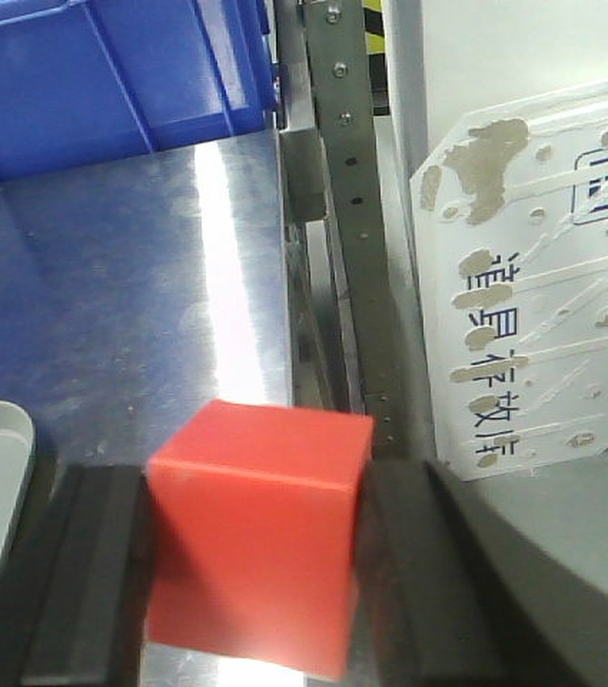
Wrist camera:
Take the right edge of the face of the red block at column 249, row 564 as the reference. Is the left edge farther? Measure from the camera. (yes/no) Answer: Yes
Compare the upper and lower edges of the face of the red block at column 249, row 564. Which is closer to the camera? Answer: The upper edge
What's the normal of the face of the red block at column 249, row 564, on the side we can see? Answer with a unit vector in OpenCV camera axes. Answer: (-0.17, 0.33, -0.93)
